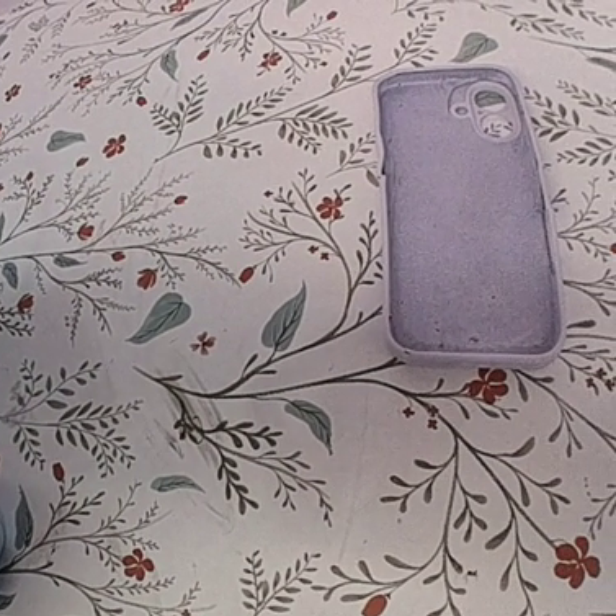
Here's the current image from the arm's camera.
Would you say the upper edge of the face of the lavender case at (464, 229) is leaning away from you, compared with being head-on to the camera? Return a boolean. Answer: true
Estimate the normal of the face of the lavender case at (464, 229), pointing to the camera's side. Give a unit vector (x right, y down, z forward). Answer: x=-0.21, y=-0.40, z=-0.89
